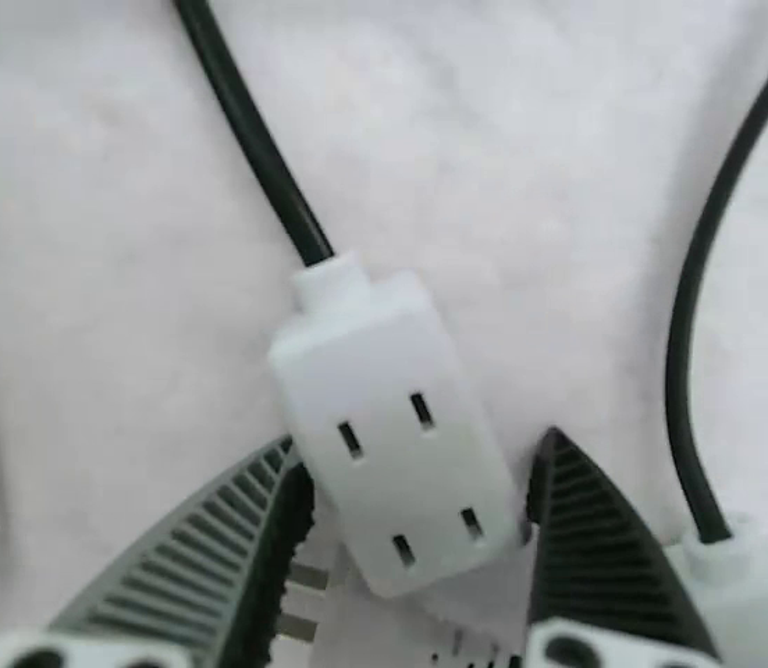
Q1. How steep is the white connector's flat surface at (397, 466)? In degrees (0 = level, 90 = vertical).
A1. 4°

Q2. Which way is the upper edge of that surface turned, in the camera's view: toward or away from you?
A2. toward

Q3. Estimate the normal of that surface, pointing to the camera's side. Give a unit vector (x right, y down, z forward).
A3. (0.07, 0.28, -0.96)

